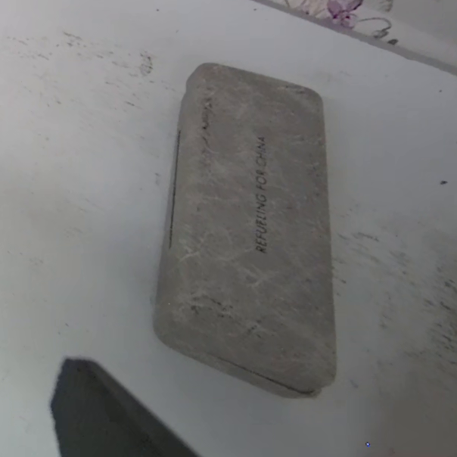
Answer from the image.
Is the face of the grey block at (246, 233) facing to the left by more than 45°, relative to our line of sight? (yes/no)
No
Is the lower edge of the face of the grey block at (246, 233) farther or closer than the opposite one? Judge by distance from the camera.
Closer
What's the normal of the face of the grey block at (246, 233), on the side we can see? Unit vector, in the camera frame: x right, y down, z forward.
[0.49, -0.38, -0.78]
